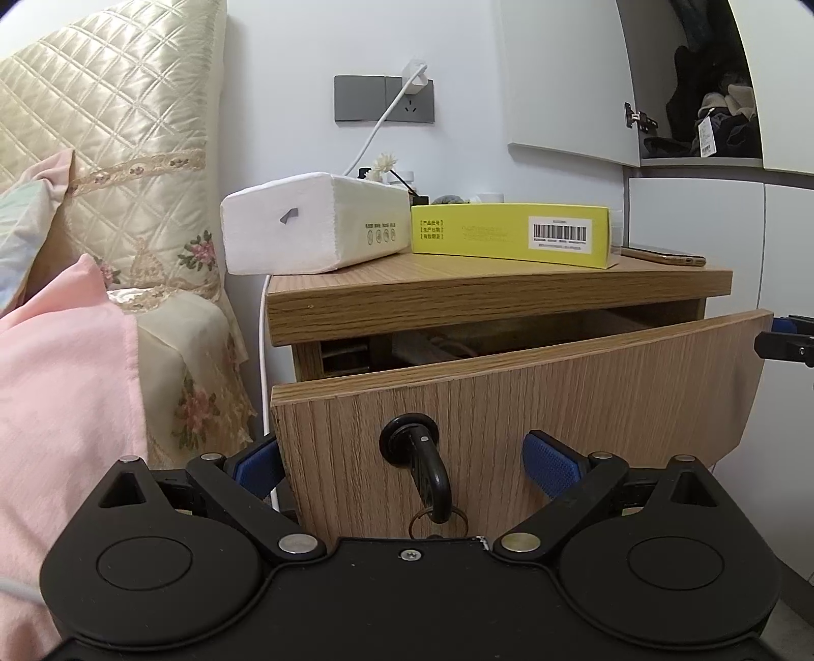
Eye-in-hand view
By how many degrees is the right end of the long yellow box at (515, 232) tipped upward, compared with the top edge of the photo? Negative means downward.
-3
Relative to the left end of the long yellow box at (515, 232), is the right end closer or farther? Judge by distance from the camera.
closer
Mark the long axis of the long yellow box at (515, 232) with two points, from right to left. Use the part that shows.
(618, 240) and (412, 230)
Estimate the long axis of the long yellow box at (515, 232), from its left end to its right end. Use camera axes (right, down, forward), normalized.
x=0.74, y=0.17, z=-0.65
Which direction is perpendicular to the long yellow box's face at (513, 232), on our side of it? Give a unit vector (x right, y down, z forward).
x=-0.67, y=0.21, z=-0.72
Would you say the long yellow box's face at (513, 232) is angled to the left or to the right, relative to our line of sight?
left
